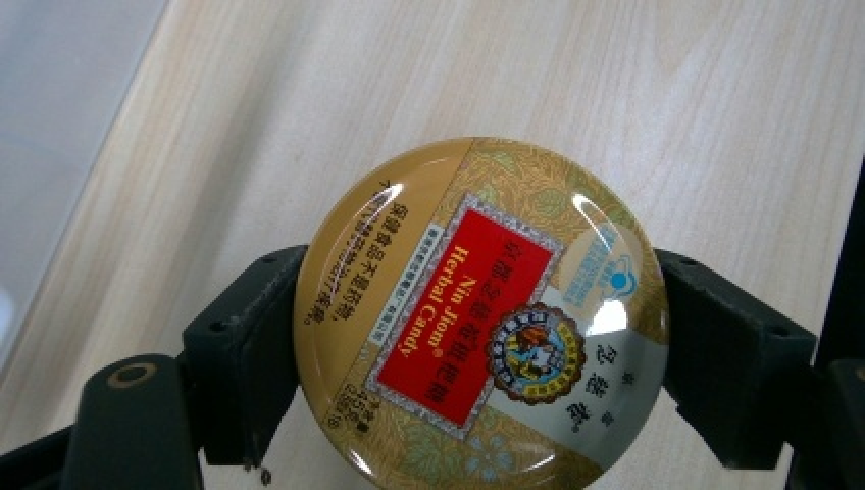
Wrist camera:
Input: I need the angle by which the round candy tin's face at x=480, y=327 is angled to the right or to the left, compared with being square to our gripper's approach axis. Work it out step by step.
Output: Normal (right, down, forward): (-0.01, -0.04, -1.00)
Fingers: (0.00, -0.32, 0.95)
Result: 1° to the left.
